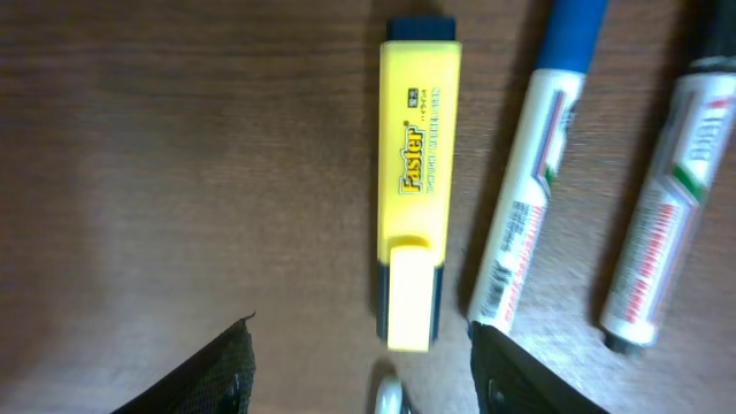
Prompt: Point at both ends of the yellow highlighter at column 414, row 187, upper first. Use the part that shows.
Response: column 424, row 17 and column 403, row 350

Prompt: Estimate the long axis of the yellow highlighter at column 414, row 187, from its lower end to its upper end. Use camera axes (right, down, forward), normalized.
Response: [0.03, -0.97, -0.25]

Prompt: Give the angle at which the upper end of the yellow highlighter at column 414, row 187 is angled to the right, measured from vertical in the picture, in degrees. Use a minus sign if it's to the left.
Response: 3

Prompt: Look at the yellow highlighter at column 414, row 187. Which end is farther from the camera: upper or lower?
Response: Lower.

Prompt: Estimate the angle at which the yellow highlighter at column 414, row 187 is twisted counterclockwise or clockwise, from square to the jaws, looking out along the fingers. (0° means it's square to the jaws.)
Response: 1° CW.

